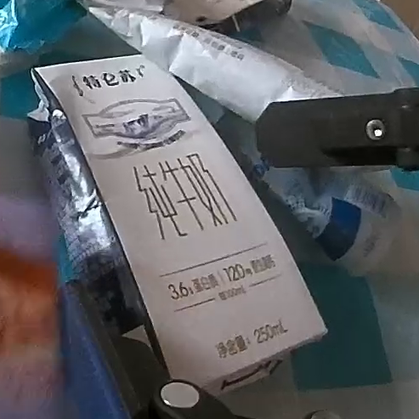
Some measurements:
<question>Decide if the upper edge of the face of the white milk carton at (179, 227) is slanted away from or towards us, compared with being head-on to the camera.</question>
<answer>away</answer>
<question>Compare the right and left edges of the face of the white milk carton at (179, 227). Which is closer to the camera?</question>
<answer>left</answer>
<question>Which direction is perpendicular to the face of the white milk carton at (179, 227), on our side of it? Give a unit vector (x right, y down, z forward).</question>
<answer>(0.30, -0.58, -0.76)</answer>
